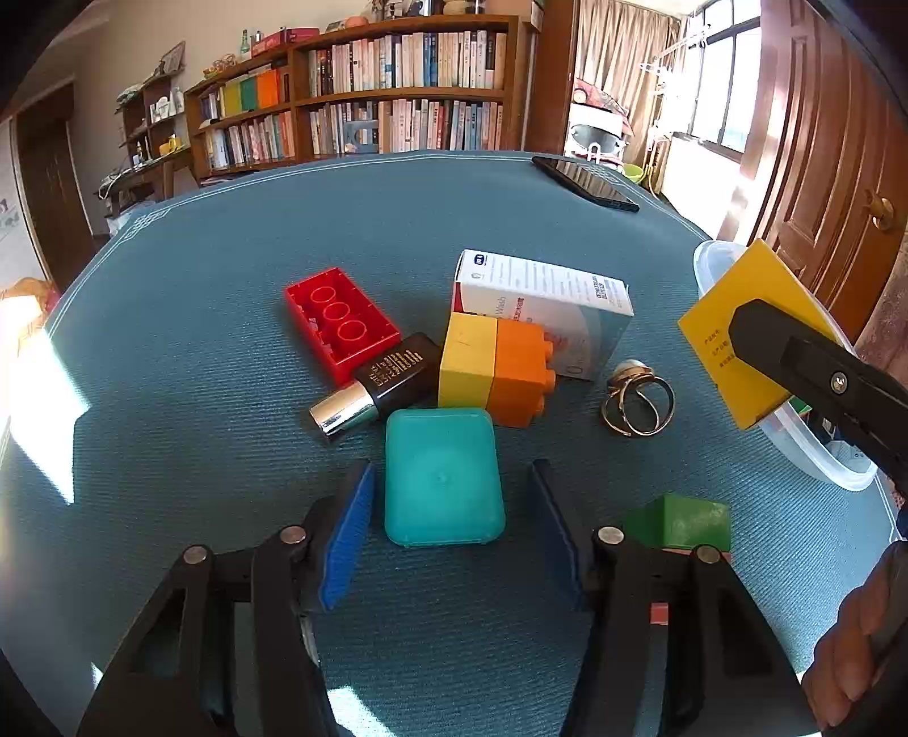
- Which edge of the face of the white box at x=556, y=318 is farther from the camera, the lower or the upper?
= the lower edge
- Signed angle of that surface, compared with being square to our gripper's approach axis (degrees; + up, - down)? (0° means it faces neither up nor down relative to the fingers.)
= -32
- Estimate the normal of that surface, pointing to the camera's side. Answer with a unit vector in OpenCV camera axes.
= [-0.14, 0.71, -0.69]
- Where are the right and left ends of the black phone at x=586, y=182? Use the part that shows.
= x=637, y=212 and x=532, y=157
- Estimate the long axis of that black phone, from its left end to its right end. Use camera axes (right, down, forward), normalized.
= [0.47, 0.68, -0.56]
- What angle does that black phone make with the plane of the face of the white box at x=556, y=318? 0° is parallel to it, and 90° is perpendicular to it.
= 54 degrees
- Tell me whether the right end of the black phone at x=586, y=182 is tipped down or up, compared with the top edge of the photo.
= down
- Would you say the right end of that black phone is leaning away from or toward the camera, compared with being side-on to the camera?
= toward the camera
